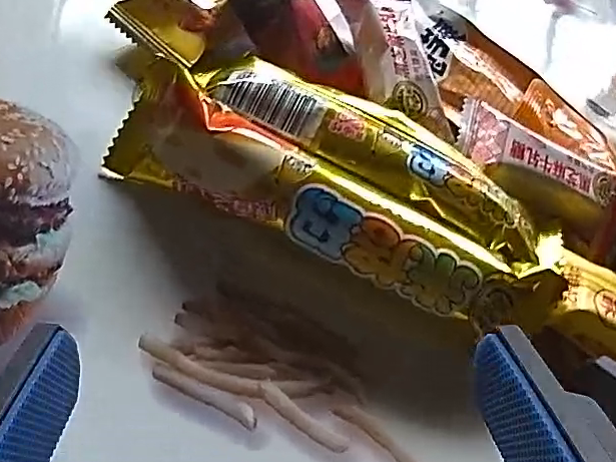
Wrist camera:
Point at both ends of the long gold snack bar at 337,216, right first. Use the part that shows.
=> 544,324 and 129,107
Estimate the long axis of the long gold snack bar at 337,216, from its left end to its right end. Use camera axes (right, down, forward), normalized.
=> x=0.88, y=0.46, z=0.05
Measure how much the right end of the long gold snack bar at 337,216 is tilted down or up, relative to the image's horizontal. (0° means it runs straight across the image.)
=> Down by 28 degrees.
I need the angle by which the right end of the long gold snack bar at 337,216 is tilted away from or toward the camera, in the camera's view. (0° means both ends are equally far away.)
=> Away from the camera by 5 degrees.
